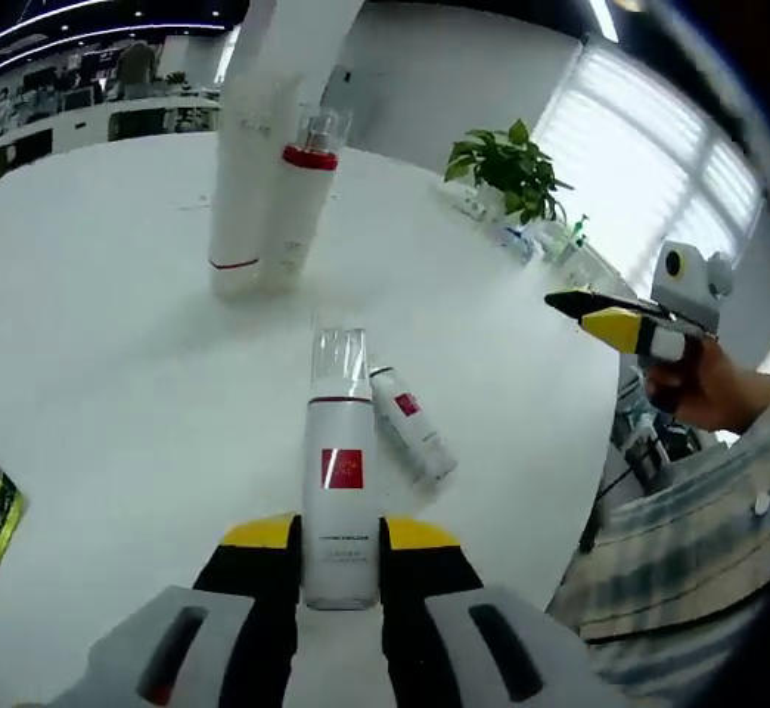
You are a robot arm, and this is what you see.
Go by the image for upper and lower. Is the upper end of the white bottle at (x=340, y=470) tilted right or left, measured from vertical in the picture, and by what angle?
1 deg left

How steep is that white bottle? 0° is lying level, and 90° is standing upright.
3 deg

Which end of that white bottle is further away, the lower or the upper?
the upper end

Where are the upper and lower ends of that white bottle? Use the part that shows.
(x=338, y=329) and (x=341, y=610)

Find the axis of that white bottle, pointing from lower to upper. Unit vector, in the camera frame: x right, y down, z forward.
[-0.10, -0.78, 0.62]

